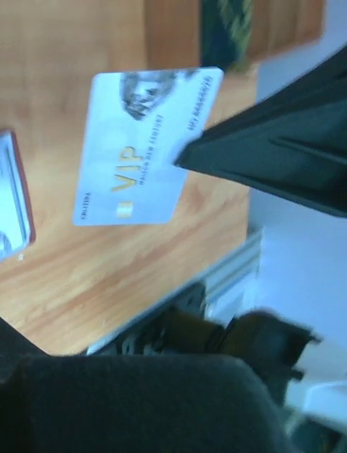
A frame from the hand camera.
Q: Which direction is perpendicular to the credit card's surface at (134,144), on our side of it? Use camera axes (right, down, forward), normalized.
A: [0.37, 0.59, -0.72]
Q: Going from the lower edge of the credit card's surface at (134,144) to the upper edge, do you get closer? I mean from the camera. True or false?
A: true
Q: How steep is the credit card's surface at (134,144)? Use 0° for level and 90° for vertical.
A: 42°
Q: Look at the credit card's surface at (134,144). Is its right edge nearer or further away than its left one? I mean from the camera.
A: further away
